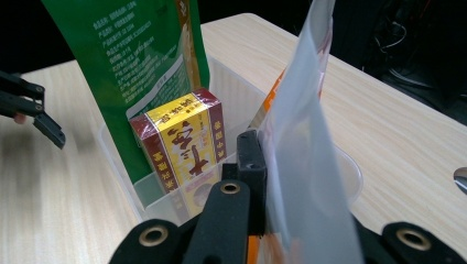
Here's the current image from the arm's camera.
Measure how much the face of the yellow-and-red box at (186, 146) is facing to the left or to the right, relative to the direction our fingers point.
right by 39°

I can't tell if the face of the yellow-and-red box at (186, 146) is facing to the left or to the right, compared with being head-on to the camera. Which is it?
right

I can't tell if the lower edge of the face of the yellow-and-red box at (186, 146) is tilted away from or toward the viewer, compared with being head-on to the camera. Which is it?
away

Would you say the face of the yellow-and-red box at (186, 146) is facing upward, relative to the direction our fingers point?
no

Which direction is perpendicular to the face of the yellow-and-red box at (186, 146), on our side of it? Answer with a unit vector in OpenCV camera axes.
x=0.59, y=0.57, z=-0.57

